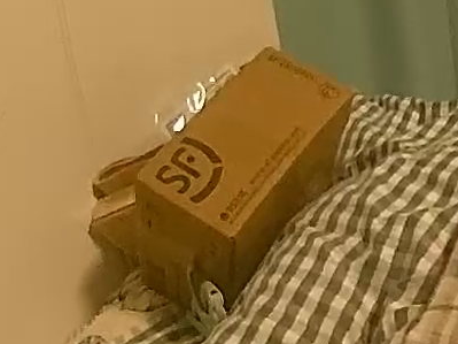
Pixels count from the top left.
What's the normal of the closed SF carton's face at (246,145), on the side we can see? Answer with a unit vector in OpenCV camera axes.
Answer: x=0.07, y=-0.63, z=-0.77
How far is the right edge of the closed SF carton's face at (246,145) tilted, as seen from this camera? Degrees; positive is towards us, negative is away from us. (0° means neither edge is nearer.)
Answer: -7
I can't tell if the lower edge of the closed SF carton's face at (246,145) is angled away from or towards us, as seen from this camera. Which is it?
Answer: towards us
